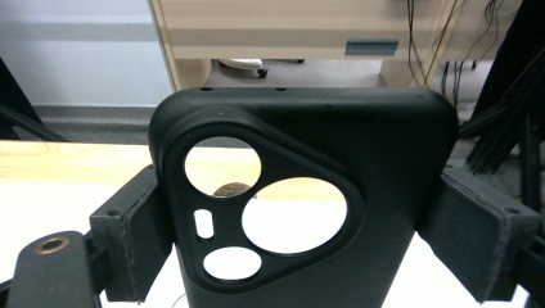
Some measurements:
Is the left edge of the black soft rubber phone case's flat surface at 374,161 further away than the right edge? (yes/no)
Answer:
No.
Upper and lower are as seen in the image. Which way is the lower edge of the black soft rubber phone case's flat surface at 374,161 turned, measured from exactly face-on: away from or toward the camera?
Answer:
Away.
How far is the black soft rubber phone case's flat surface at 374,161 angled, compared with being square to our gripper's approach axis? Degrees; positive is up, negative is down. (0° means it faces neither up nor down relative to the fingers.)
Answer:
-6
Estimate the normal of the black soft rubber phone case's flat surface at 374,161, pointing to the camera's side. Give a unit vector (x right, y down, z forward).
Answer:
[0.07, 0.40, -0.91]
